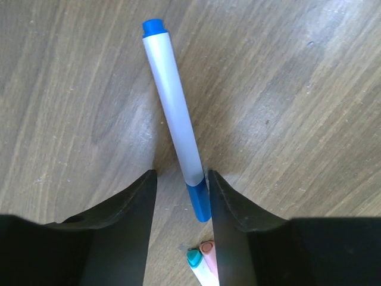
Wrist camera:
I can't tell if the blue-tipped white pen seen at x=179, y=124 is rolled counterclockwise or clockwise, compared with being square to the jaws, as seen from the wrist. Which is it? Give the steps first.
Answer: Ends: upper x=150, y=19; lower x=206, y=221
Axis, lower to upper (right, down, forward): [-0.24, -0.89, -0.38]
Fingers: [0.00, -0.76, 0.65]
Result: counterclockwise
